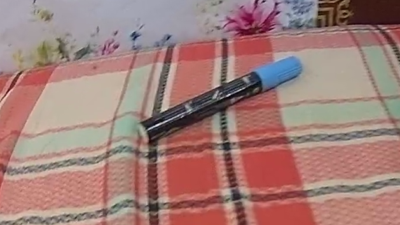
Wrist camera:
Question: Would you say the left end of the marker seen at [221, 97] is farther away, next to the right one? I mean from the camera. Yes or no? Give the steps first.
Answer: Ends: left [143, 134]; right [301, 62]
Axis, right to left (right, down, forward): x=-0.84, y=0.39, z=-0.38
Result: No

